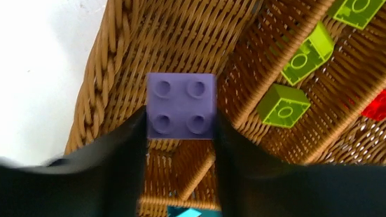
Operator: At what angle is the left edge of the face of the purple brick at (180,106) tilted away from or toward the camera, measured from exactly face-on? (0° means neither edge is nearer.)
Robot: 2° away
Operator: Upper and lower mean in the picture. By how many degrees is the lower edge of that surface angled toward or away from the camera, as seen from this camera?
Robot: 1° away
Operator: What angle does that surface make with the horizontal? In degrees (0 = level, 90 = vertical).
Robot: 38°
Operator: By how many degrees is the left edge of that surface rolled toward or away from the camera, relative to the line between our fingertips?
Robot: 0°
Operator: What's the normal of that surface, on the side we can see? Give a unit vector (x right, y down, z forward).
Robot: x=0.00, y=0.02, z=-1.00
